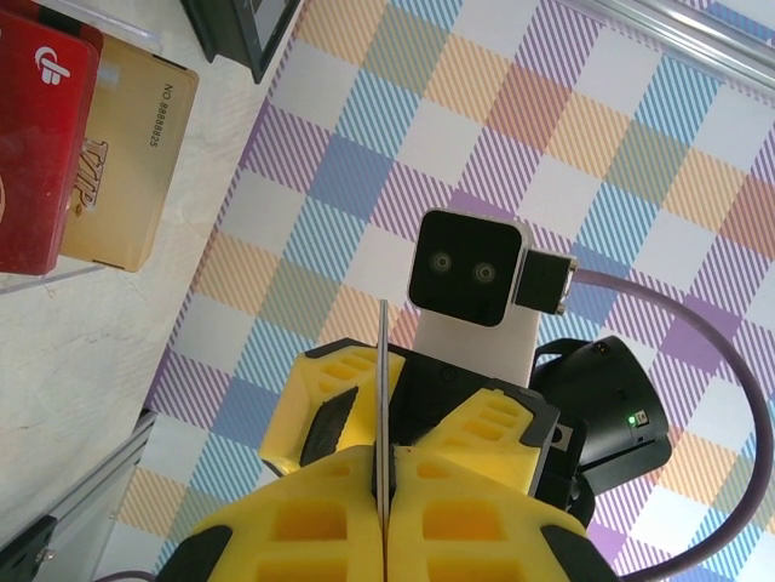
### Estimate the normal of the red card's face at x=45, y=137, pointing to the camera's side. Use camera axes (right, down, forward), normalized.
(0.55, 0.50, -0.67)

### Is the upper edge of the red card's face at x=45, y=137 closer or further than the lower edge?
closer

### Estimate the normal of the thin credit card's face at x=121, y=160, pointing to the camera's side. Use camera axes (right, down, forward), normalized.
(0.30, 0.45, -0.84)

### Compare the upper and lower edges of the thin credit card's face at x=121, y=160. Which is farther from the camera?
lower

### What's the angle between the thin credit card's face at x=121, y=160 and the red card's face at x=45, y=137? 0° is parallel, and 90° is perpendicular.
17 deg

